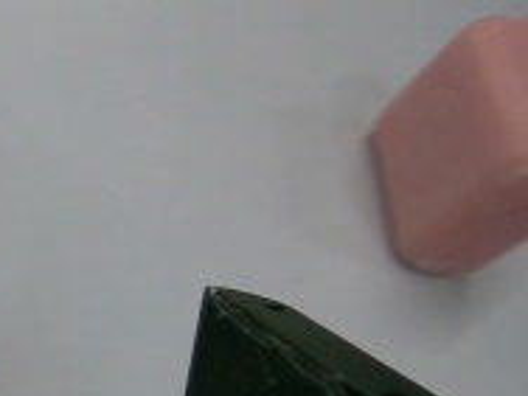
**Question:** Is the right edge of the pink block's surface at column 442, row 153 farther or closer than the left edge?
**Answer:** closer

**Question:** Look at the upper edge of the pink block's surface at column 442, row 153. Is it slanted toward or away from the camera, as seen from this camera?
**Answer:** away

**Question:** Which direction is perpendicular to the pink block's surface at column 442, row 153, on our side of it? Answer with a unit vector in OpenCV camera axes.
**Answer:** [-0.87, -0.27, -0.41]

